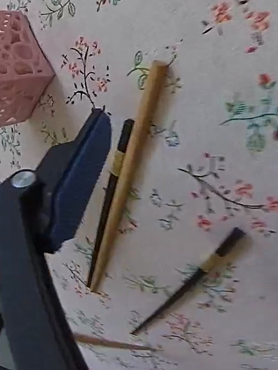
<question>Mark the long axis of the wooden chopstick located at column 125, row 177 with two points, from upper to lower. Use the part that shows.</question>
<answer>column 161, row 61 and column 94, row 291</answer>
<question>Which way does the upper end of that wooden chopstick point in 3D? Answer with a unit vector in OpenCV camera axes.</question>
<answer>(0.24, -0.74, -0.63)</answer>
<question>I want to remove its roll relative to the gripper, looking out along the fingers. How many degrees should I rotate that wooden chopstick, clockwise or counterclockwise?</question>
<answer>turn it counterclockwise by 18 degrees</answer>
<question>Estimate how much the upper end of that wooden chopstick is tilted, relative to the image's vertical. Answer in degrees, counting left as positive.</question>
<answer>-16</answer>
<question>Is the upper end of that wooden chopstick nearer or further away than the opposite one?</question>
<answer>nearer</answer>
